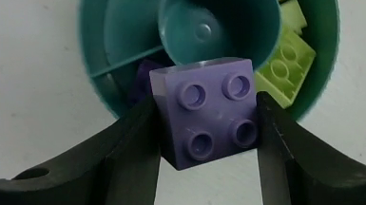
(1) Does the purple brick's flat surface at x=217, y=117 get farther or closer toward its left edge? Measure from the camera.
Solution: closer
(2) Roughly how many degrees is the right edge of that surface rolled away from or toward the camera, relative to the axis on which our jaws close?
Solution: 20 degrees away from the camera
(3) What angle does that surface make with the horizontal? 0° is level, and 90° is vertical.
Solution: 11 degrees
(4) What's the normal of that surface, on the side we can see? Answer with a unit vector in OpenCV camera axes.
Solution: x=0.23, y=0.07, z=-0.97
